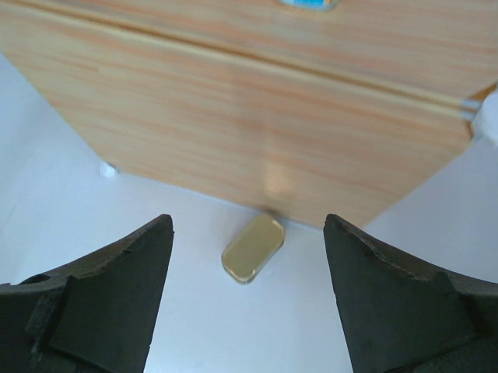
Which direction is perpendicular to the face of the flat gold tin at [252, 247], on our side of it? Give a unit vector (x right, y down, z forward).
(0.00, -0.37, -0.93)
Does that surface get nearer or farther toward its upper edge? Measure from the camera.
Farther.
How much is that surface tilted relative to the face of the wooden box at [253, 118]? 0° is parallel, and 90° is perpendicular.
89°.
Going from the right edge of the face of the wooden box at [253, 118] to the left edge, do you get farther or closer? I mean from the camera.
Farther.
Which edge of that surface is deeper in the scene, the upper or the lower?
The lower edge.
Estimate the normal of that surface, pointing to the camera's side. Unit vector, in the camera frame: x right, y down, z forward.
(-0.29, 0.88, -0.37)
